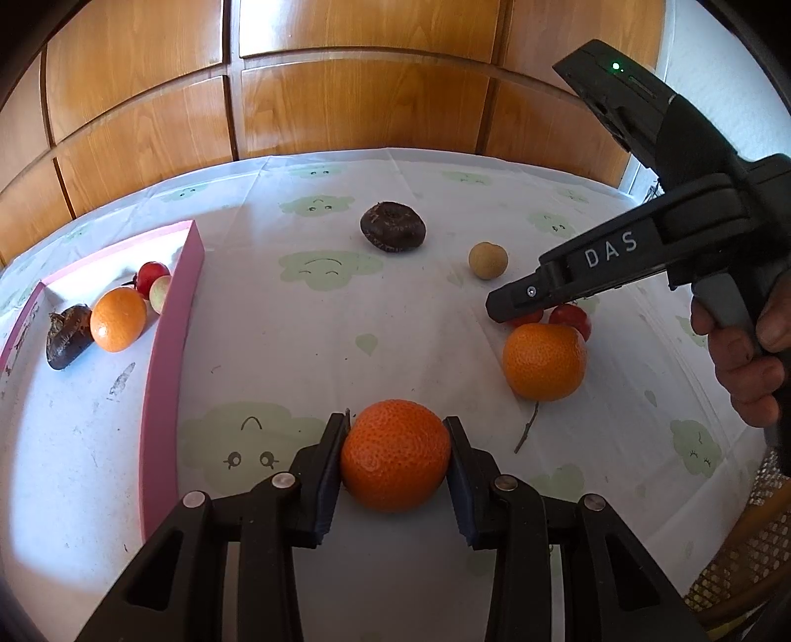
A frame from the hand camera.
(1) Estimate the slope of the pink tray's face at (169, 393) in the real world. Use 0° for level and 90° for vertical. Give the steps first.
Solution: Normal (right, down, forward): [0.93, -0.12, 0.34]
Up: [0.09, -0.67, -0.73]
Result: 86°.
